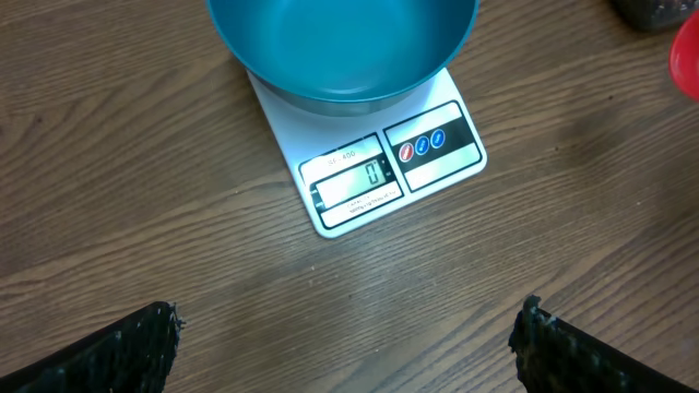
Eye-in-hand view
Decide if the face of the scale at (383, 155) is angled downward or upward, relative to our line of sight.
up

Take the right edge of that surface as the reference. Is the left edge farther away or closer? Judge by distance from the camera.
closer

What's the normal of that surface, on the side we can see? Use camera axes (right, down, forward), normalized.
[0.11, -0.07, -0.99]

